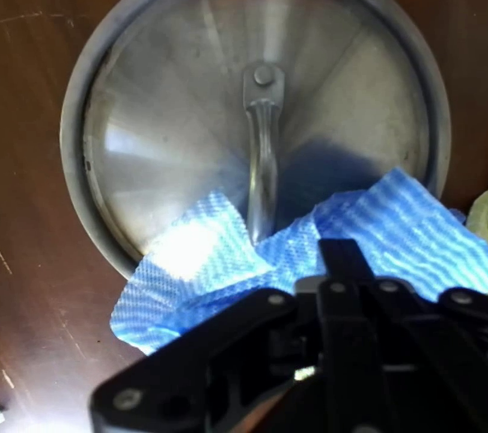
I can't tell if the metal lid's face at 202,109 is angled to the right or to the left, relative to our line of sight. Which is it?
Left

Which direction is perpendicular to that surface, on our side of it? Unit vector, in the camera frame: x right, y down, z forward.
[-0.08, 0.36, -0.93]

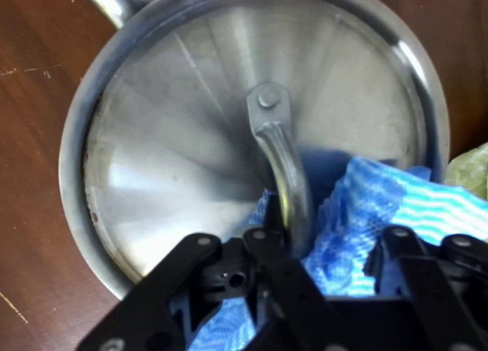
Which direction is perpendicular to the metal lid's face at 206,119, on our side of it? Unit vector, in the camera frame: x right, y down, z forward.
[0.08, 0.29, -0.95]

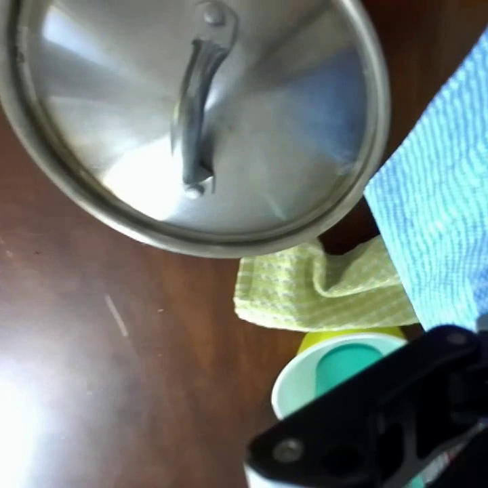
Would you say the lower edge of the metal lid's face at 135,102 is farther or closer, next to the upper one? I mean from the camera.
Farther

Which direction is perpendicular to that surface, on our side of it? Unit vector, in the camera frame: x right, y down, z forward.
[-0.18, 0.53, -0.83]

